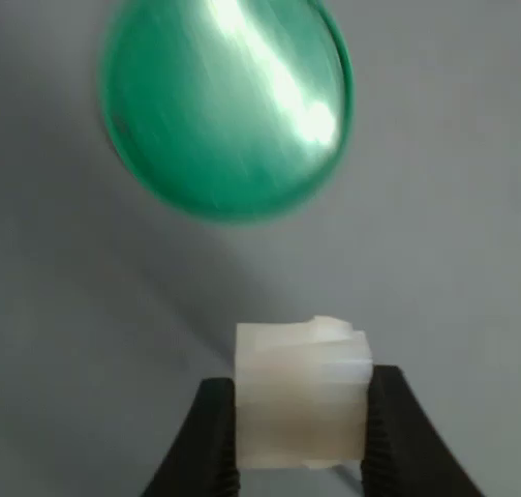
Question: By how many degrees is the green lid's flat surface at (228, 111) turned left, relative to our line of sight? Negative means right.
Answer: -3

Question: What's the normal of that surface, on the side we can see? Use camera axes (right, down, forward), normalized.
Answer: x=0.10, y=0.20, z=-0.97

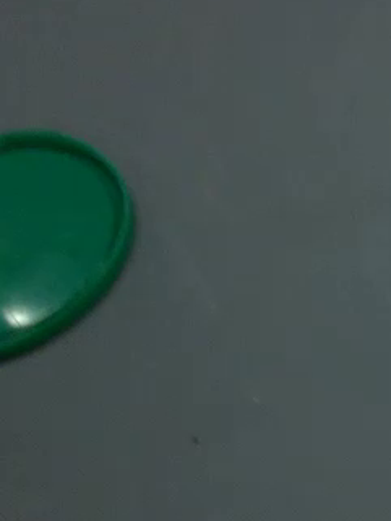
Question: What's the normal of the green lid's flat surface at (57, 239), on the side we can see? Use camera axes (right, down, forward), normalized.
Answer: x=-0.30, y=-0.54, z=-0.79

